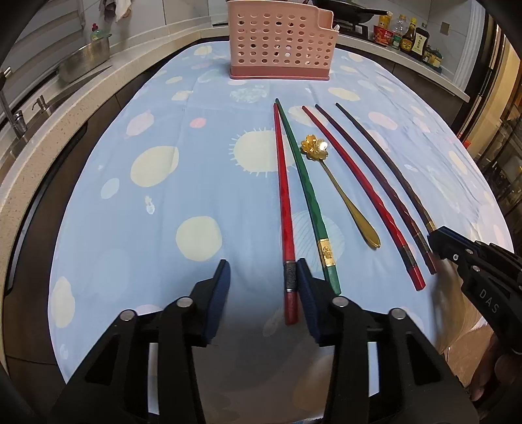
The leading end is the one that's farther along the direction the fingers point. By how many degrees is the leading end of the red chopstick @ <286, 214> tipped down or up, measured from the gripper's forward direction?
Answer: up by 43 deg
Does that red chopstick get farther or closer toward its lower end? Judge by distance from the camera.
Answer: closer
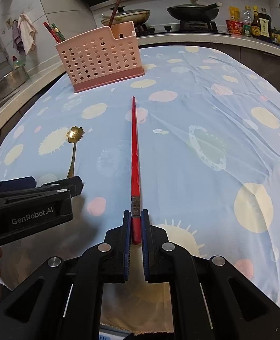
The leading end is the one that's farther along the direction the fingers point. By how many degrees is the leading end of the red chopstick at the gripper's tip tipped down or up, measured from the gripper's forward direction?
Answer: up by 36 deg
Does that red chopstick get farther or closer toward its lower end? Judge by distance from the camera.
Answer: closer
